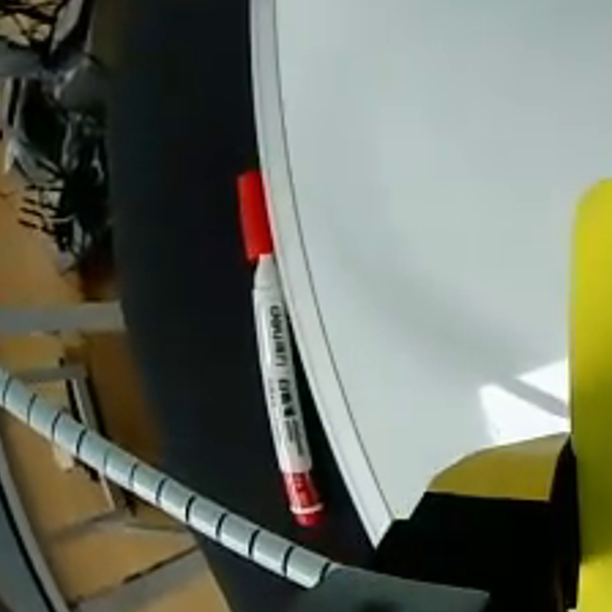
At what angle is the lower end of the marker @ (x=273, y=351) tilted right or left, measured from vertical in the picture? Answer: 9 deg right
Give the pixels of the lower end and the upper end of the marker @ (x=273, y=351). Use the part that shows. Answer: (x=314, y=525) and (x=259, y=173)
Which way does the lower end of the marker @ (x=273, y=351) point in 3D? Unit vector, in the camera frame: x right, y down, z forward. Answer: (0.10, 0.99, 0.00)
